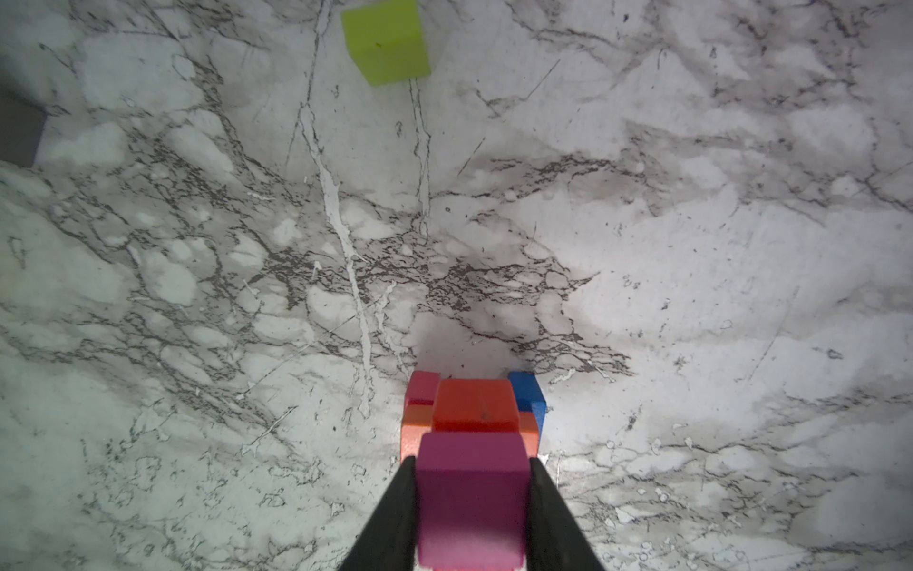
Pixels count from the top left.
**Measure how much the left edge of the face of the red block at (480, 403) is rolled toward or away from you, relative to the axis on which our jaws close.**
Toward by 1°.

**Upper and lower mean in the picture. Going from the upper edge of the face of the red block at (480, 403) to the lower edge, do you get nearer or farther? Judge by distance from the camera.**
Nearer.

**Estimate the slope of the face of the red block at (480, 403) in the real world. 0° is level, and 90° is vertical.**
85°.

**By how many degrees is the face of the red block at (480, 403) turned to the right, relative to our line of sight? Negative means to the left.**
3

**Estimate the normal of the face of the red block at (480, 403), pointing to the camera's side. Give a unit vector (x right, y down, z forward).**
(0.01, -0.97, -0.24)

